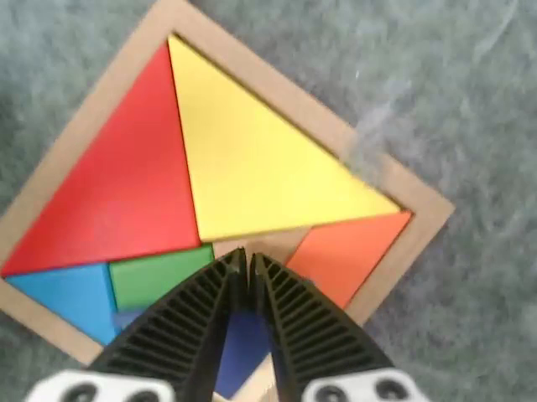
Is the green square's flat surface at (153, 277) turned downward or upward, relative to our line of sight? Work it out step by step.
Normal (right, down, forward): (-0.01, 0.08, -1.00)
Result: Down
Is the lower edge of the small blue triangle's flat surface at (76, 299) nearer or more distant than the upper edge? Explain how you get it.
Normal (right, down, forward): (-0.02, 0.10, -0.99)
Result: More distant
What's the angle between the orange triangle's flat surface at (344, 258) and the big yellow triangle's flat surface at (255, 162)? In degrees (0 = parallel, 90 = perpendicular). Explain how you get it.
Normal (right, down, forward): (0.01, 0.09, -1.00)
Other normal: (0.02, 0.05, -1.00)
Result: 2 degrees
